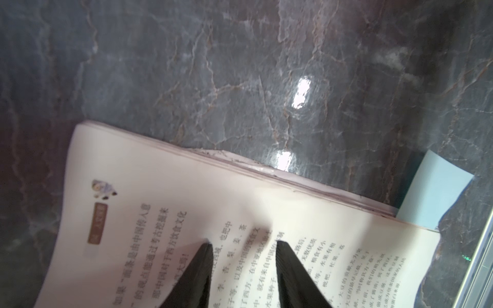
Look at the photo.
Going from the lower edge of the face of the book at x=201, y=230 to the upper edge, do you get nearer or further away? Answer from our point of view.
Nearer.
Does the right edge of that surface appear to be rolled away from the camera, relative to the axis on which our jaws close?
Yes.
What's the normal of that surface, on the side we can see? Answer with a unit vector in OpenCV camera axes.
[0.25, 0.18, -0.95]
